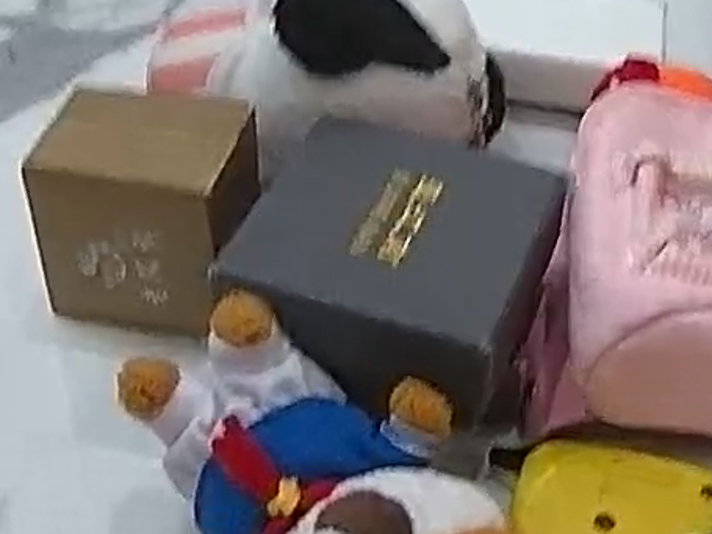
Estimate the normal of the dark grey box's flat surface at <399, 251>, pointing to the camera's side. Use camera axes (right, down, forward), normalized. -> x=0.01, y=-0.73, z=-0.69
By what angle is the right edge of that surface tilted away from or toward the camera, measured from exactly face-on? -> away by 3 degrees
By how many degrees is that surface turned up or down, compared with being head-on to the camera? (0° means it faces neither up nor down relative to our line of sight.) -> up by 48 degrees
